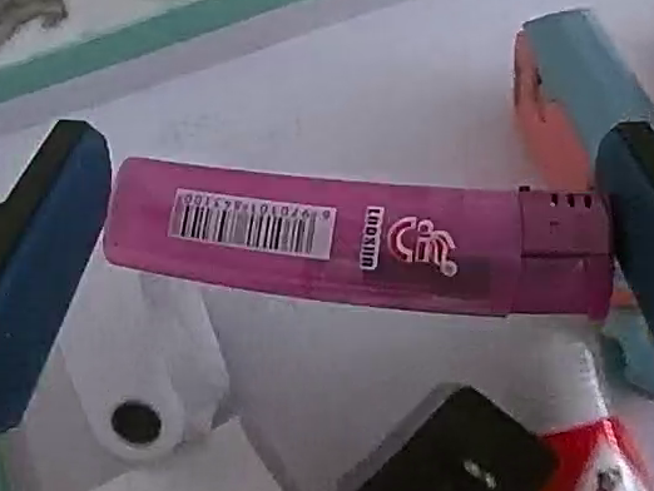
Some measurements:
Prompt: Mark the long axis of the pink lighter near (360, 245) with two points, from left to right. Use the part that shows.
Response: (107, 210) and (614, 257)

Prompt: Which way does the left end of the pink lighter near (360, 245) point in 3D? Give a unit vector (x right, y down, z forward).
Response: x=-0.97, y=-0.11, z=0.21

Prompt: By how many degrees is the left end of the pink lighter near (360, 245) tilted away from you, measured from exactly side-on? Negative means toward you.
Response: 11

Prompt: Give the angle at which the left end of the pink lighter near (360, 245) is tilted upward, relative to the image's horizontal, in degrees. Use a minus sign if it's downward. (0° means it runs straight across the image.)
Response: 5

